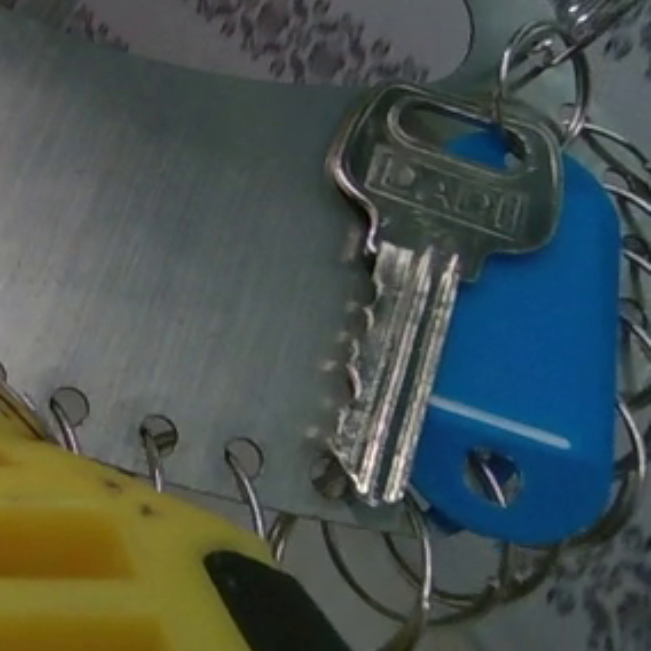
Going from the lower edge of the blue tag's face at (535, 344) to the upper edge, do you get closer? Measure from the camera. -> no
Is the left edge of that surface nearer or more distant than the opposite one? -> nearer
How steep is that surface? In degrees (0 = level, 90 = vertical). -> 43°
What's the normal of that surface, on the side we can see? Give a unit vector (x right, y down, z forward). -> [0.24, -0.38, -0.89]
